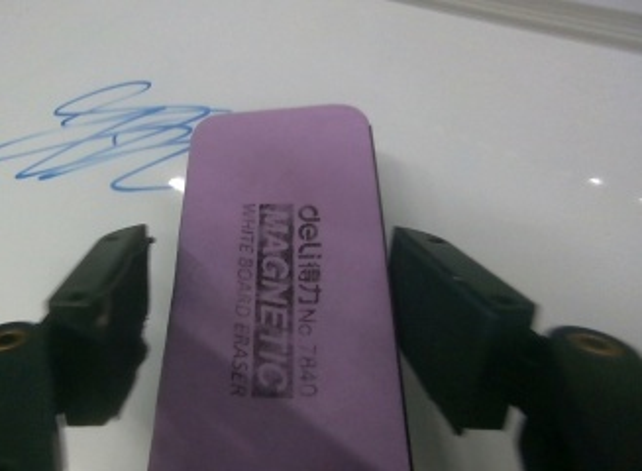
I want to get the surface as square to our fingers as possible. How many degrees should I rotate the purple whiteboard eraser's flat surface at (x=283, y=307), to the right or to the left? turn it right by 13°
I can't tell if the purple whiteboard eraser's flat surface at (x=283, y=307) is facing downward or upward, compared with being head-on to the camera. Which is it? up
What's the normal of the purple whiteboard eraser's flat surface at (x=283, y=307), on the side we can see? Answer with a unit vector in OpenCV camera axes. (0.04, -0.41, -0.91)
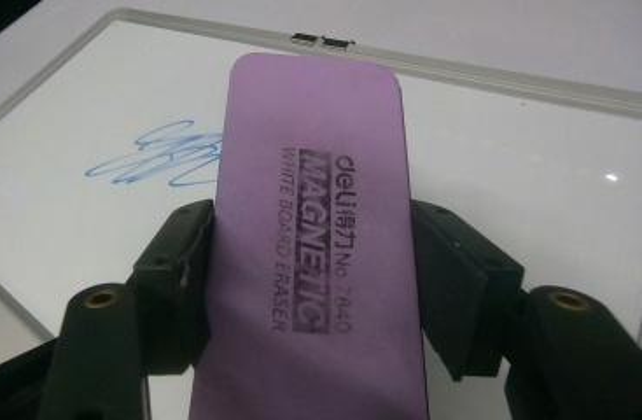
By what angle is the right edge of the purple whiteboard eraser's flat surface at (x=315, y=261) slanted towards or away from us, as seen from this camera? away by 6°
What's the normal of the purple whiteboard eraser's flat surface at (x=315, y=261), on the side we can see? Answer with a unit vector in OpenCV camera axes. (0.12, -0.35, -0.93)
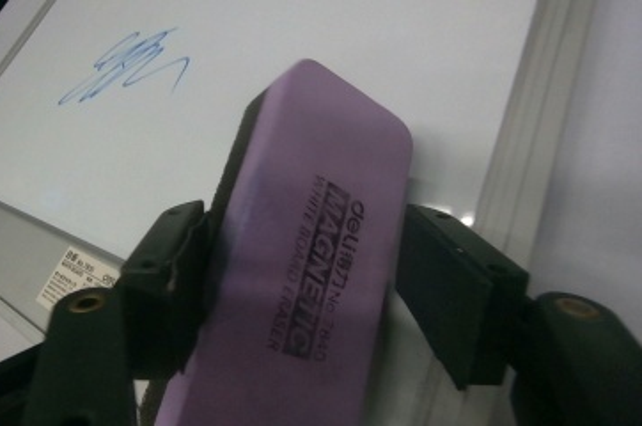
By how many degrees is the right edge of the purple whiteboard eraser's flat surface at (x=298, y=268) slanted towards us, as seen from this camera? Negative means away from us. -26
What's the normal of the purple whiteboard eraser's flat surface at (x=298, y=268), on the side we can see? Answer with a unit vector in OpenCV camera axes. (0.49, -0.17, -0.86)
